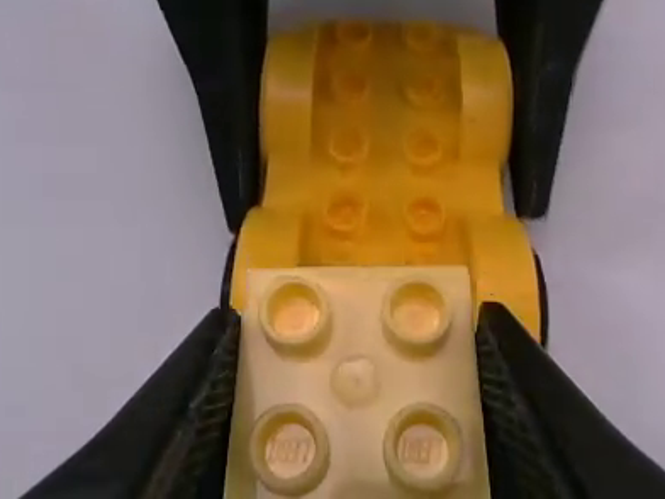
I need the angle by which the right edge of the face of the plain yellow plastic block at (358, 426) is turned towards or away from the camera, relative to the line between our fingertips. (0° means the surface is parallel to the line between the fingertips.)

0 degrees

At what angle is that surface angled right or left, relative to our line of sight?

1 degree left

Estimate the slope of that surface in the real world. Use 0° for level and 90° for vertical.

4 degrees

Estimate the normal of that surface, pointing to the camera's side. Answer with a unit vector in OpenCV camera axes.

(-0.05, -0.33, -0.94)

